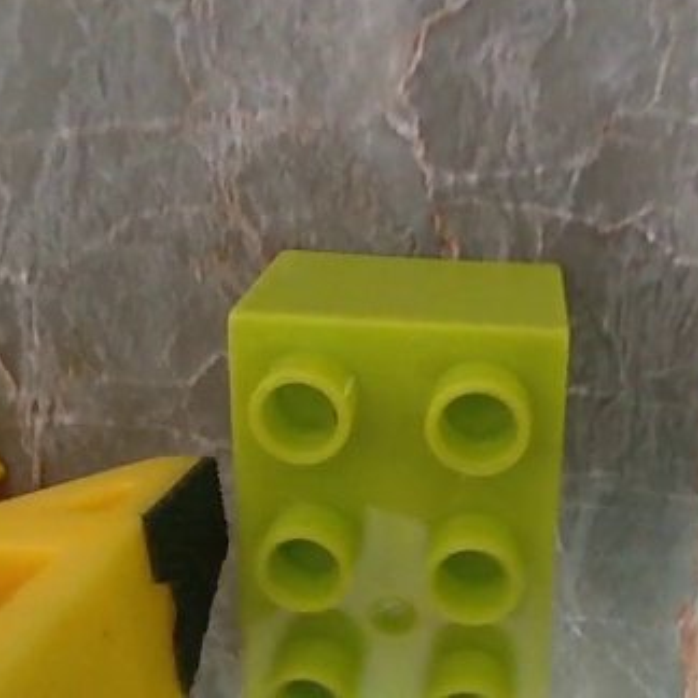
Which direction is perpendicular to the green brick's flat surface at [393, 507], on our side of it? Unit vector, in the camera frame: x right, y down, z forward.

[-0.19, 0.44, -0.88]

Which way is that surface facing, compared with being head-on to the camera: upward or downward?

downward

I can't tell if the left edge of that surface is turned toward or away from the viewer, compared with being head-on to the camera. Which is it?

away from the viewer

